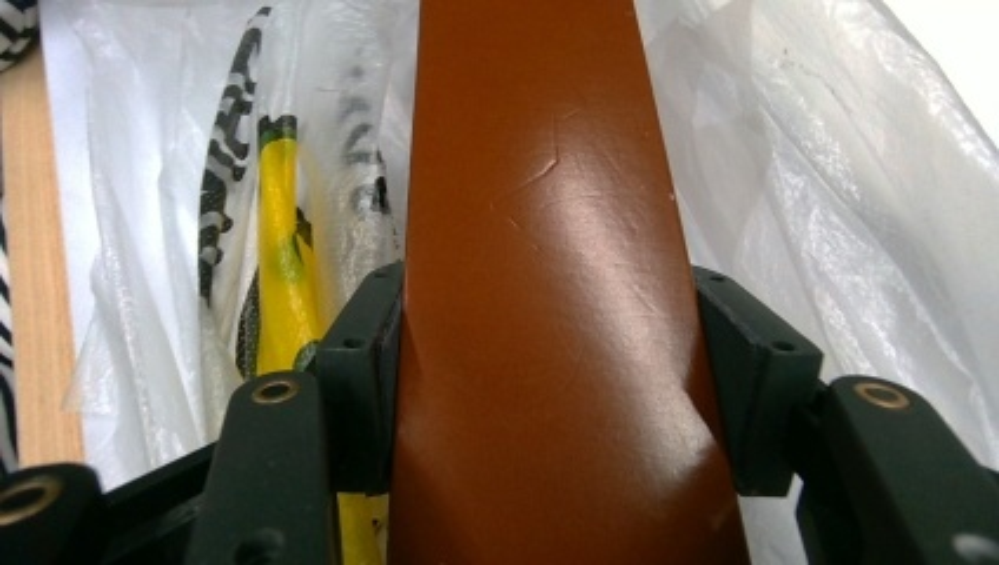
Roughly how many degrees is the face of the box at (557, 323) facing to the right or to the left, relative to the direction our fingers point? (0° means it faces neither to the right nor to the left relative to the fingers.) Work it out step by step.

Normal (right, down, forward): [0.00, -0.41, -0.91]
Fingers: [-0.01, -0.31, 0.95]
Result: Left by 1°

